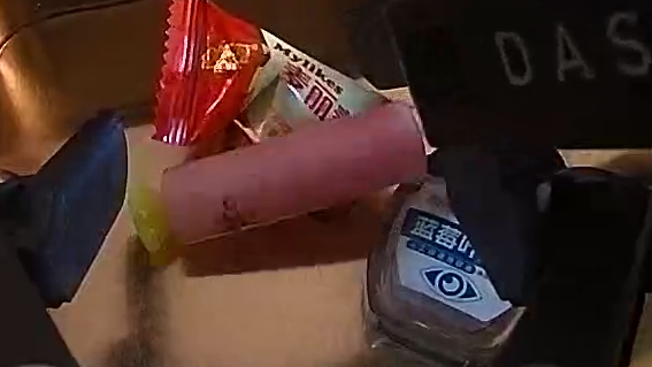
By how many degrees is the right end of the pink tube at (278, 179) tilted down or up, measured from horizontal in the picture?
Up by 17 degrees
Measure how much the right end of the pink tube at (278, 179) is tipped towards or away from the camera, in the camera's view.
Away from the camera by 6 degrees
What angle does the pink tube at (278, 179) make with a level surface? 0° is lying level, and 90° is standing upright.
1 degree
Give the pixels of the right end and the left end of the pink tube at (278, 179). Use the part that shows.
(422, 134) and (132, 220)
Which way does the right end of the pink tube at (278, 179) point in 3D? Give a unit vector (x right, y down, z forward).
x=0.94, y=-0.30, z=0.15
